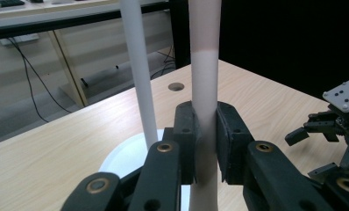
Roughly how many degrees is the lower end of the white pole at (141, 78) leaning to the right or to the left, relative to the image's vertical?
Right by 9 degrees.

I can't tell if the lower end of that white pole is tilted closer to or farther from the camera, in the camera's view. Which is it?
Farther.

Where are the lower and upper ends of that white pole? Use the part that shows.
(152, 148) and (129, 0)

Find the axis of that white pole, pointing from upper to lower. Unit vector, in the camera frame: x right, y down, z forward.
x=0.04, y=0.81, z=0.59

